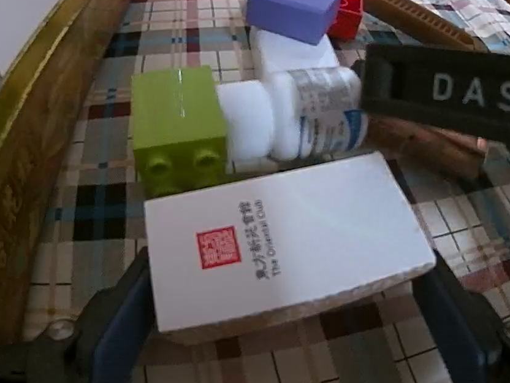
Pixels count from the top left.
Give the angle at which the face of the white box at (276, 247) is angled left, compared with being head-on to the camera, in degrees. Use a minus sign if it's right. 0
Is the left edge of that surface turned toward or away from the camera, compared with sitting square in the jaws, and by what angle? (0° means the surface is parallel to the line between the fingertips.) toward the camera by 1°
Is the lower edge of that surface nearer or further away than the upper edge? nearer
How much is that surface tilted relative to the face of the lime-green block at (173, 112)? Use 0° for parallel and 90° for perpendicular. 5°
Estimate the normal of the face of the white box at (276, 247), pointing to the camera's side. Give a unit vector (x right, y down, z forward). (-0.05, -0.56, -0.83)
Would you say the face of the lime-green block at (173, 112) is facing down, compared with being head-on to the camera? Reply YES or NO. NO
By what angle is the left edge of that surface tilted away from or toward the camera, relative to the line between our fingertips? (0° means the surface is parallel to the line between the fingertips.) toward the camera by 6°
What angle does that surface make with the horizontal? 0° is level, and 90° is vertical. 5°
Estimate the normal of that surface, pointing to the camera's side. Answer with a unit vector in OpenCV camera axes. (0.04, -0.52, -0.85)
